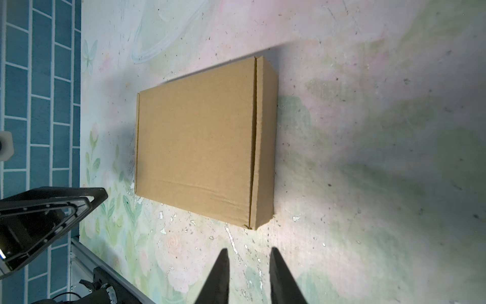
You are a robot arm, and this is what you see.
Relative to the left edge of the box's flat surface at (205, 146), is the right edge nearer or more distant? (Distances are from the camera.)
Nearer
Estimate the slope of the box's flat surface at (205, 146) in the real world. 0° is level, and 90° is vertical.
1°
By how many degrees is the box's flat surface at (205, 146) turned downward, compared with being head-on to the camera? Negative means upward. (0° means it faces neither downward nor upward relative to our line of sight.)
-5
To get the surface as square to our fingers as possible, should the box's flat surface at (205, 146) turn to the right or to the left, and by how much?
Turn it right by 35°
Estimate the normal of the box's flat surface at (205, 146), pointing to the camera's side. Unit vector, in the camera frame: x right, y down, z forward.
(-0.53, -0.04, -0.84)
